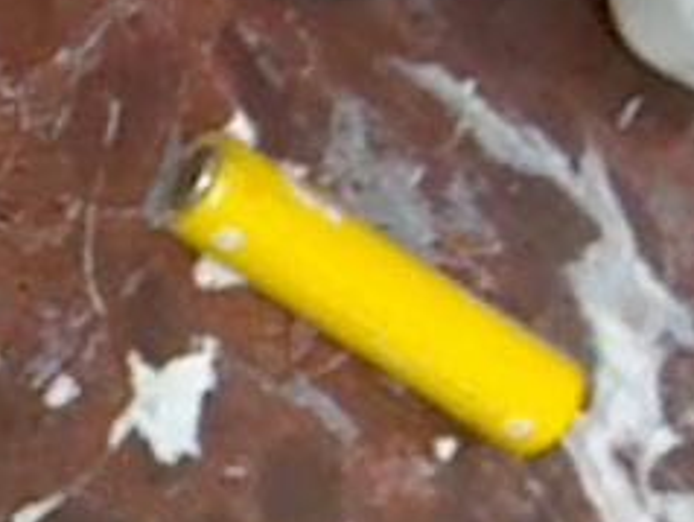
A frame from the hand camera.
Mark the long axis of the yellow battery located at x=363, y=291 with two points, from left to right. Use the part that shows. x=170, y=163 and x=571, y=428
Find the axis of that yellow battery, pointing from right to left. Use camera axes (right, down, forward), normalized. [-0.74, -0.49, -0.46]
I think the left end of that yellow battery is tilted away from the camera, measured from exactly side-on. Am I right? no
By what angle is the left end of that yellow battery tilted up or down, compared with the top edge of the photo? up by 34°
